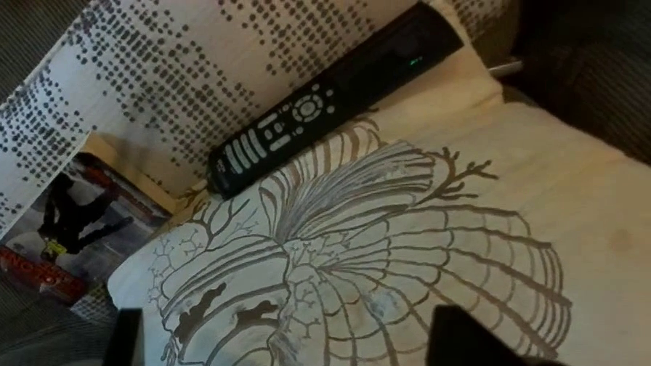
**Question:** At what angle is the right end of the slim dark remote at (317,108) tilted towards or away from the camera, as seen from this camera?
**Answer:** 6 deg away.

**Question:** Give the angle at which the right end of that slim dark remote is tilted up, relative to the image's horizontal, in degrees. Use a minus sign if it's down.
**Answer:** 35

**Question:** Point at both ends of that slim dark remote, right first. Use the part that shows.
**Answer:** (447,16) and (208,185)

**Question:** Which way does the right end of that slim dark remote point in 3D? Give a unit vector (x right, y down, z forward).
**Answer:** (0.83, -0.56, 0.04)

